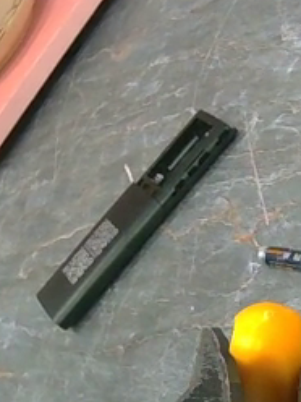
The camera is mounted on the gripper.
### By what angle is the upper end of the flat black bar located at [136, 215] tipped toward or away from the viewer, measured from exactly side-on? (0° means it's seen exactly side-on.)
1° away from the viewer

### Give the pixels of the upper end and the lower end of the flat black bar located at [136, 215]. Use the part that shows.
[222, 117] and [47, 316]

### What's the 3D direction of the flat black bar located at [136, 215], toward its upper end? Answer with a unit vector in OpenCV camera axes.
[0.66, -0.75, 0.05]

